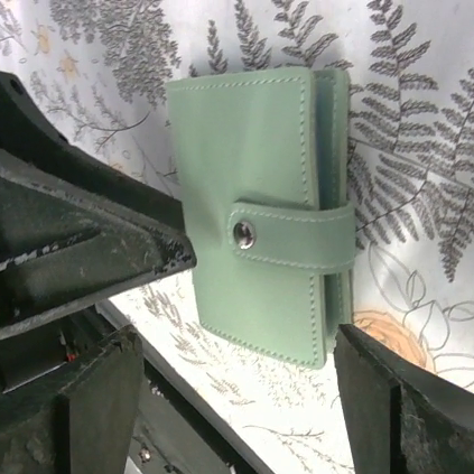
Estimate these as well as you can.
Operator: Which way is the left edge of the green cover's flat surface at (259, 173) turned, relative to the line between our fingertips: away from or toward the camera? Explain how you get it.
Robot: Normal (right, down, forward): [-0.69, 0.28, -0.66]
Line between the fingertips: [1.00, -0.01, -0.02]
Result: Away from the camera
